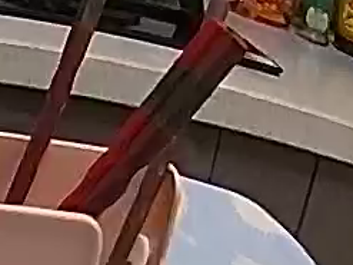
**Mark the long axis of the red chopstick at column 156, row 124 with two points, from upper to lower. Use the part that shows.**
column 233, row 29 and column 75, row 218

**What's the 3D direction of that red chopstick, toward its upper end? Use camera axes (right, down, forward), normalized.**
(0.67, -0.73, -0.12)

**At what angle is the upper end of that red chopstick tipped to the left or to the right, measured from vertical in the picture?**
Right by 40 degrees.

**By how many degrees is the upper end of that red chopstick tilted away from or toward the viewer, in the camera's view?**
Toward by 8 degrees.

